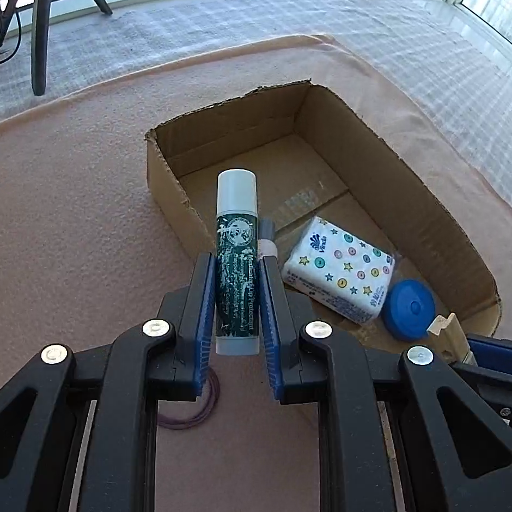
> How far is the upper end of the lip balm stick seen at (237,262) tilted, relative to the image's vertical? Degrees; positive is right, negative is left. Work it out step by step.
Ends: upper (238,168); lower (235,355)
Result: 1
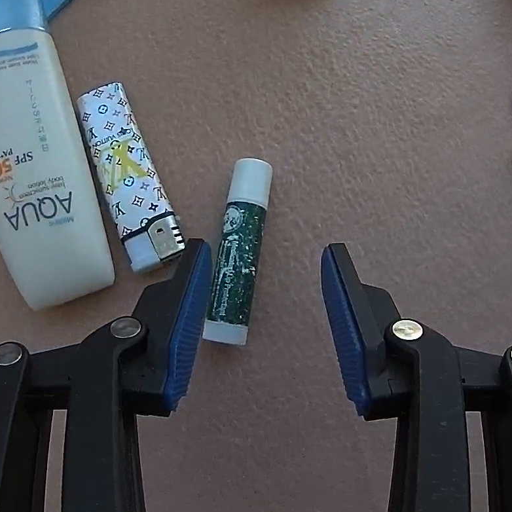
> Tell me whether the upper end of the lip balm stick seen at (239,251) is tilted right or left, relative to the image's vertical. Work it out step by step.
Ends: upper (256,158); lower (224,343)
Result: right
